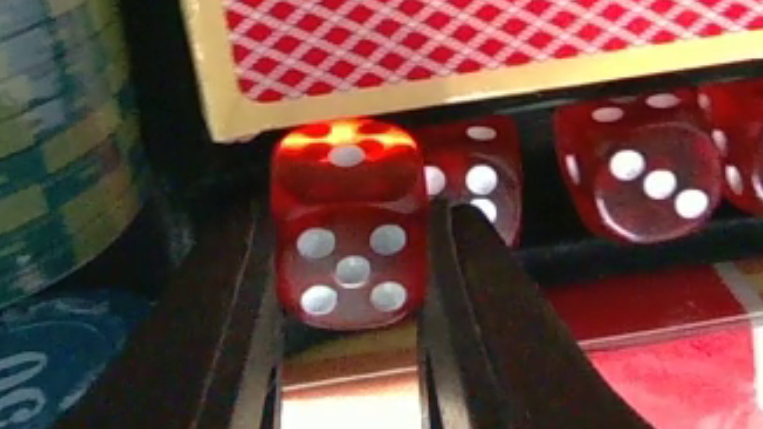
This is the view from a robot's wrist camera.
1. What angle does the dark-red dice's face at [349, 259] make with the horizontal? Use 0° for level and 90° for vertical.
1°.
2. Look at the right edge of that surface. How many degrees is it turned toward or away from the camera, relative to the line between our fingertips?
Away from the camera by 4°.
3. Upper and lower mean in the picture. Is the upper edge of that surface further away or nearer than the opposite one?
Nearer.
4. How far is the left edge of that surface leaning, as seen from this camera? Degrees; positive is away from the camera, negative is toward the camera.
-5
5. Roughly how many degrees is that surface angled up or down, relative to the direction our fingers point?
Up by 9°.
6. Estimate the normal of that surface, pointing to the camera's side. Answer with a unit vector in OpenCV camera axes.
x=0.10, y=0.53, z=-0.84
